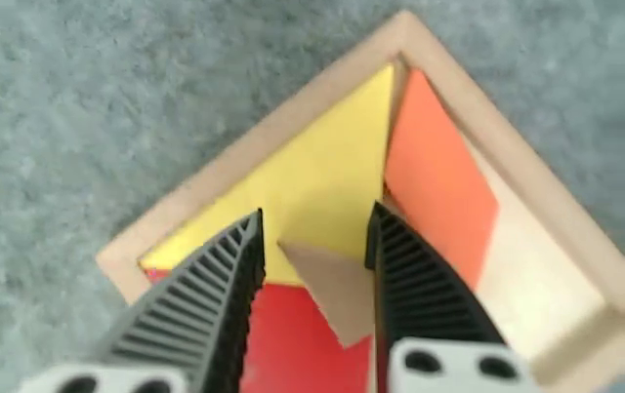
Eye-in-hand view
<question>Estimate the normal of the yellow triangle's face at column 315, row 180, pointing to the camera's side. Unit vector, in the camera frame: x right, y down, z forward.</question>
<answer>(-0.04, 0.03, -1.00)</answer>
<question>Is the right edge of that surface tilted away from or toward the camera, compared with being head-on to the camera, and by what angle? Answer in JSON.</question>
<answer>{"direction": "toward", "degrees": 2}</answer>
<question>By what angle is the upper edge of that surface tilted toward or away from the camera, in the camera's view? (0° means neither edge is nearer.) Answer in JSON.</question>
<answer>{"direction": "none", "degrees": 0}</answer>
